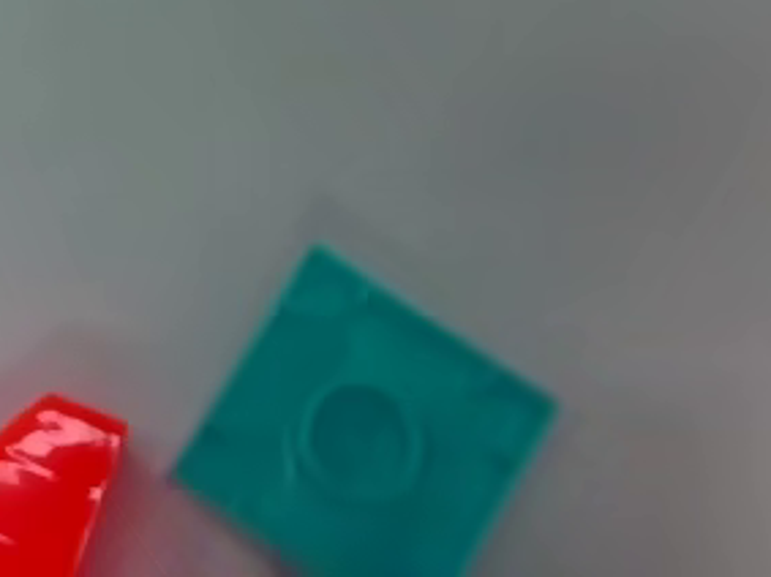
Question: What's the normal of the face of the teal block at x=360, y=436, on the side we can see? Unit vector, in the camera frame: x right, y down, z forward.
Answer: x=0.25, y=-0.14, z=-0.96

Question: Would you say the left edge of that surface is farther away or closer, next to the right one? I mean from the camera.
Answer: closer

